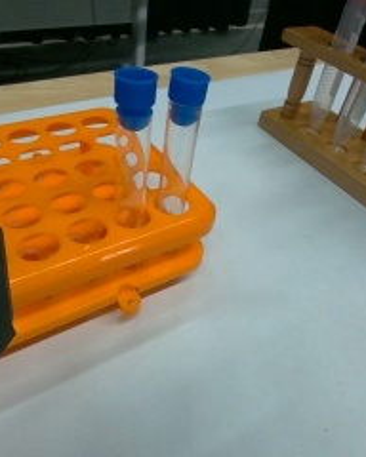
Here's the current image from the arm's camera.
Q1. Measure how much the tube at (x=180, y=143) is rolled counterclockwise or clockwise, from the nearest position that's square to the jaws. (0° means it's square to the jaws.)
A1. clockwise by 6°

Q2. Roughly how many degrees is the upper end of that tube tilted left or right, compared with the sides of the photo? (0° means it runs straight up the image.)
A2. right by 7°

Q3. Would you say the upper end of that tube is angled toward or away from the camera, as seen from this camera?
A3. toward the camera

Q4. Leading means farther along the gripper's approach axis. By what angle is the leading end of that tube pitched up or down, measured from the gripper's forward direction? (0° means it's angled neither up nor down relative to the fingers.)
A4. down by 65°

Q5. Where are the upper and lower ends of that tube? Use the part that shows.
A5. (x=190, y=67) and (x=171, y=214)

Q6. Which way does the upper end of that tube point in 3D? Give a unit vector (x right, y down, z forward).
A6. x=0.11, y=-0.74, z=-0.67

